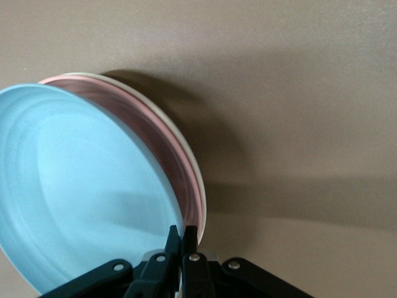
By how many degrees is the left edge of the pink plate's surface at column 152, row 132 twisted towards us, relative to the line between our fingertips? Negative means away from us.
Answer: -20
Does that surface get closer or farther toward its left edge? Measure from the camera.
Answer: Farther.
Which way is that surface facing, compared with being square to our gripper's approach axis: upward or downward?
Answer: Down.
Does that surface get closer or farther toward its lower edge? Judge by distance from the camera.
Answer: Farther.
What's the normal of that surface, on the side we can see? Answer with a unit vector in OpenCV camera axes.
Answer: (-0.33, 0.32, -0.89)
